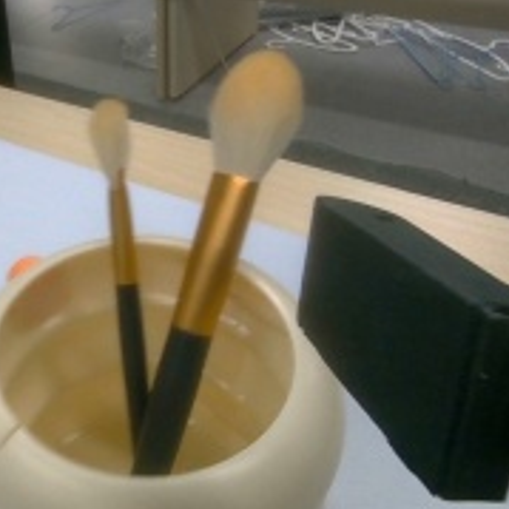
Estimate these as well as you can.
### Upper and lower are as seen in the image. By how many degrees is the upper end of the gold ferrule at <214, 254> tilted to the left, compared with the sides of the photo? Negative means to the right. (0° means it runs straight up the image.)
-17

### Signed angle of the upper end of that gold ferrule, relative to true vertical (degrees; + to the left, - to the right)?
-13

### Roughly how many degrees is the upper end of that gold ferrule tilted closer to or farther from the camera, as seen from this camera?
Closer by 7 degrees.

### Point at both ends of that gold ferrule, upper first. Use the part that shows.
<237, 176> and <190, 332>

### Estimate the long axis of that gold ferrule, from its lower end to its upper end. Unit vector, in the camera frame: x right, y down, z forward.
x=0.29, y=-0.95, z=-0.11

